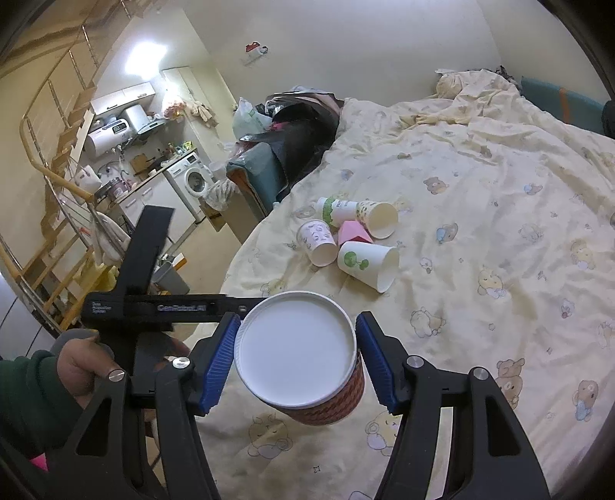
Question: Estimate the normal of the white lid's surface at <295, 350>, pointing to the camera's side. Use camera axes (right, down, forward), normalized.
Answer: x=-0.11, y=-0.62, z=-0.78

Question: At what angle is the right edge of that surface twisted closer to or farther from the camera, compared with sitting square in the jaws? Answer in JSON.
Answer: {"direction": "closer", "degrees": 8}

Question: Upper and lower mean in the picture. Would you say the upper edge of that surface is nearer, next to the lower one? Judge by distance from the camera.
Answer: no

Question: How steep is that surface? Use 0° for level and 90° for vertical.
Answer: 21 degrees

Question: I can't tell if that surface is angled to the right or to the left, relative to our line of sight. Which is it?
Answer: left

